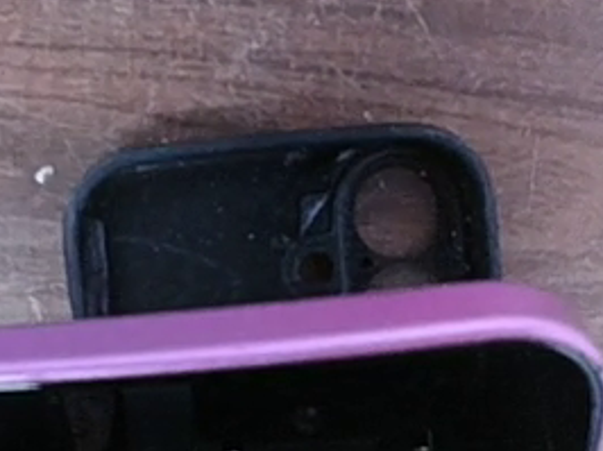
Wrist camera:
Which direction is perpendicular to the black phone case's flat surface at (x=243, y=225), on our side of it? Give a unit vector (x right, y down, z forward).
[0.08, 0.07, -0.99]

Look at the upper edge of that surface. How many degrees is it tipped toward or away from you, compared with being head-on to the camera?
toward me by 4°

